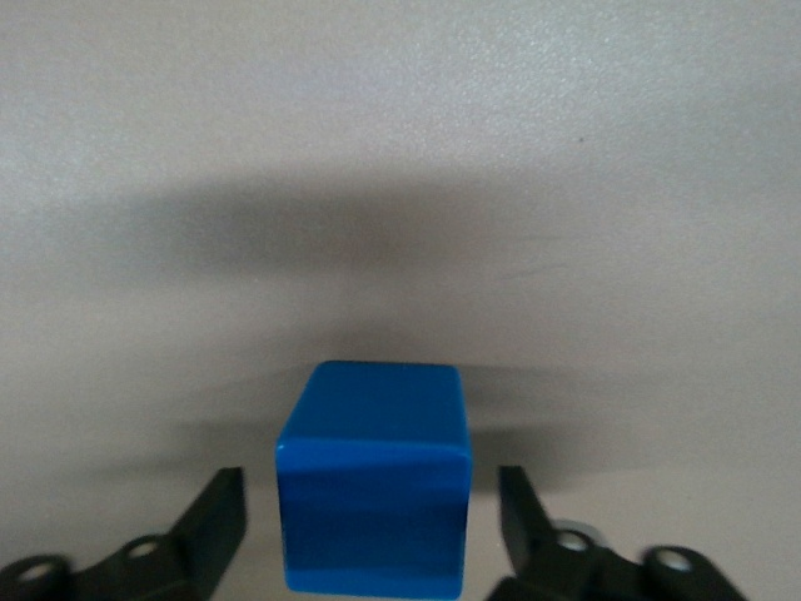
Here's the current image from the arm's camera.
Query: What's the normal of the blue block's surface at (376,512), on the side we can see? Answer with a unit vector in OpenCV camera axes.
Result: [-0.06, 0.25, -0.97]
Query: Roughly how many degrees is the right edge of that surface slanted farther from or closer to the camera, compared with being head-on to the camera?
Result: 7 deg closer to the camera
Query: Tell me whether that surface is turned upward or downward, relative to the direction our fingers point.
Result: downward
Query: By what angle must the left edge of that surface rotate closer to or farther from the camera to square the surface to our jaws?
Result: turn it 4 deg closer to the camera
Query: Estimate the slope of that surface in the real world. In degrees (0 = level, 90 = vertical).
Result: 2 deg
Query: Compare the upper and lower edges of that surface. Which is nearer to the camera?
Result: the upper edge
